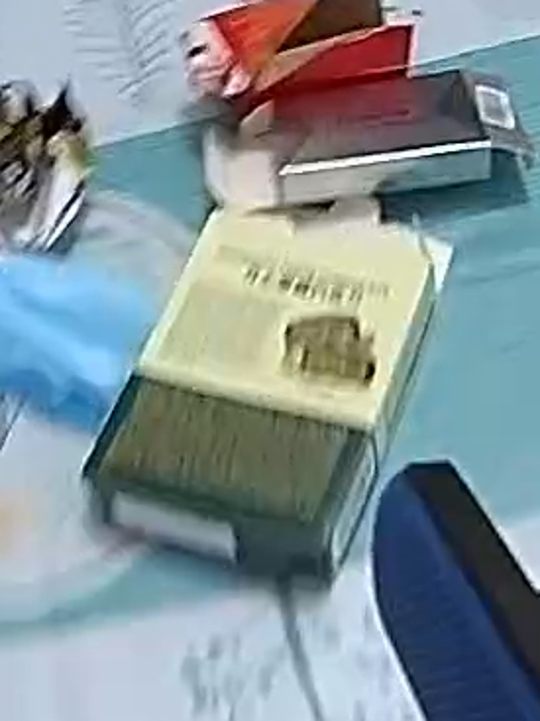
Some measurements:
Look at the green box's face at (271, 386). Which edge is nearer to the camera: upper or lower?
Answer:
Lower.
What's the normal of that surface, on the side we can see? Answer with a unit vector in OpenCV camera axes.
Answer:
(-0.10, -0.56, -0.82)
